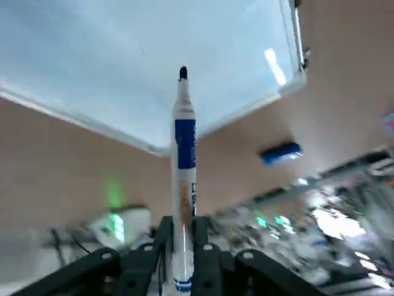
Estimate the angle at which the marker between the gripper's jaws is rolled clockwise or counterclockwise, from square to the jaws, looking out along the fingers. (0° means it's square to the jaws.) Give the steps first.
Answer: Ends: upper 184,66; lower 182,294
Axis, lower to upper (right, down, forward): x=0.02, y=-1.00, z=-0.10
Fingers: x=0.02, y=-0.11, z=0.99
Result: Clockwise by 1 deg.
